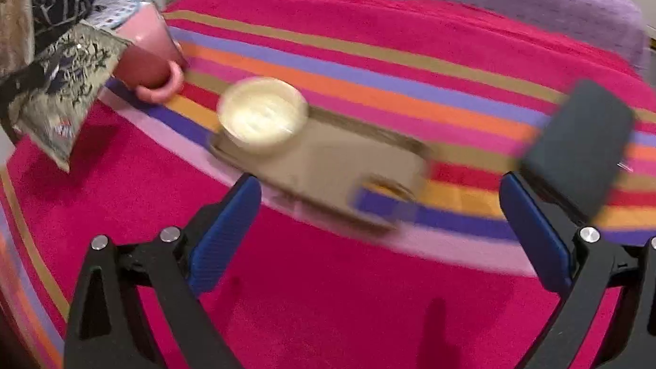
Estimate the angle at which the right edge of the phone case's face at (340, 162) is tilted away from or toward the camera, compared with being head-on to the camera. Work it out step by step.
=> Normal (right, down, forward): (-0.09, -0.52, -0.85)
Result: 4° toward.
